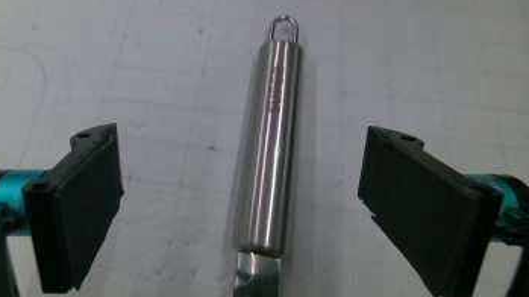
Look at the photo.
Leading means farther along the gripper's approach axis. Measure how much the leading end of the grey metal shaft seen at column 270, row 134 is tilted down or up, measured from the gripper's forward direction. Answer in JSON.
{"direction": "up", "degrees": 50}
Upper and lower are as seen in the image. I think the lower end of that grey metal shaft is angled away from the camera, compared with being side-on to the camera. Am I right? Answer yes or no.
No.
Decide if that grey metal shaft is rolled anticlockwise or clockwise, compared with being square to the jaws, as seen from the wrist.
Clockwise.
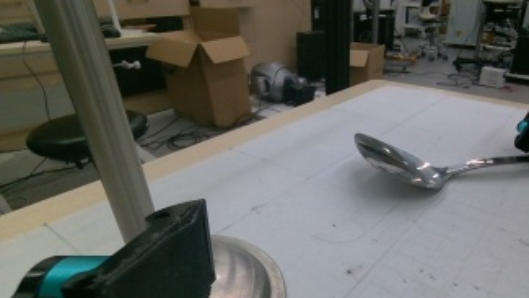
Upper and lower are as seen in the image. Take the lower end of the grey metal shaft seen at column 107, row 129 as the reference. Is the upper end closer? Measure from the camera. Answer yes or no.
Yes.
